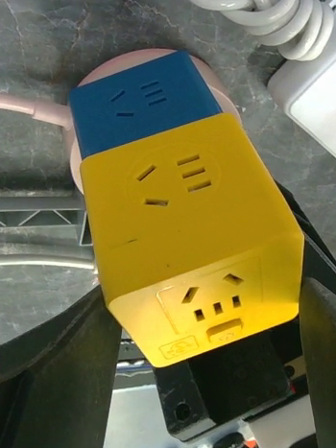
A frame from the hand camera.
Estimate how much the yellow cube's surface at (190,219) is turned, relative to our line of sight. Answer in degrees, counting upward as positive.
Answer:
36
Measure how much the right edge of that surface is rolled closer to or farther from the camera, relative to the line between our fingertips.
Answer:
closer by 8°
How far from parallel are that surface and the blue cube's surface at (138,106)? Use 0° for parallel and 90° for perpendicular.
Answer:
2°
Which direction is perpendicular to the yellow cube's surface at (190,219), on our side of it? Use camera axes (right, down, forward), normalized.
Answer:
x=-0.24, y=-0.56, z=-0.79
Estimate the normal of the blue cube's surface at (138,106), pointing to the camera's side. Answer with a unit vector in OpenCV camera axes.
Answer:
x=-0.23, y=-0.59, z=-0.78
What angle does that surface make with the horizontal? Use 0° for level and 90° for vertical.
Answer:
89°
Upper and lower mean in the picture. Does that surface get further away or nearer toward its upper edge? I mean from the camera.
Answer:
further away
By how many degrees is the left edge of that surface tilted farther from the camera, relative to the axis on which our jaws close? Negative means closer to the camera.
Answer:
8
